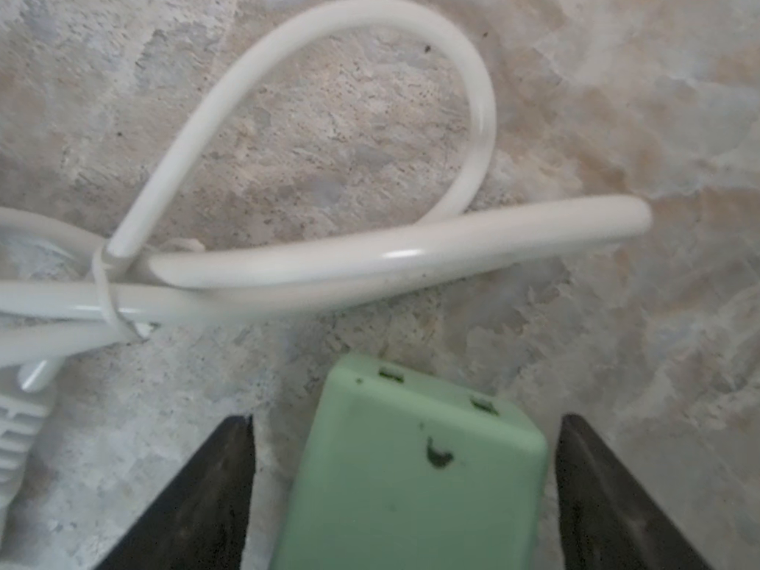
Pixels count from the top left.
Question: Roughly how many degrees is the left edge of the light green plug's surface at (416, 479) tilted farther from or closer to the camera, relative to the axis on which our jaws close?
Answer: Farther by 2°.

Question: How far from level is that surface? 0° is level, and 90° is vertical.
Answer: 2°.

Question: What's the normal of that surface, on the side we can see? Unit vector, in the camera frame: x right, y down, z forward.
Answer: x=-0.04, y=0.02, z=-1.00

